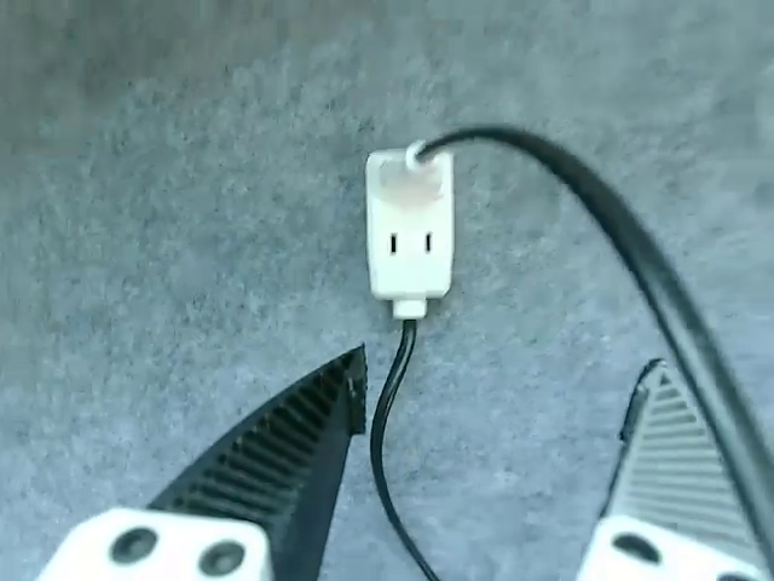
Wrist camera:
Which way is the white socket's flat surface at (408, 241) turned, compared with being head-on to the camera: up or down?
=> down
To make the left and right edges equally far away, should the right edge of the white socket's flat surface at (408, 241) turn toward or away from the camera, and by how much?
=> turn it 2 degrees away from the camera
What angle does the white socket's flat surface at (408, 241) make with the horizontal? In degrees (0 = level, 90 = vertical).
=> 13 degrees
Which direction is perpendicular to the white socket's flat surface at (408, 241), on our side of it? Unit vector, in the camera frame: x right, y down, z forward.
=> (-0.08, 0.25, -0.96)
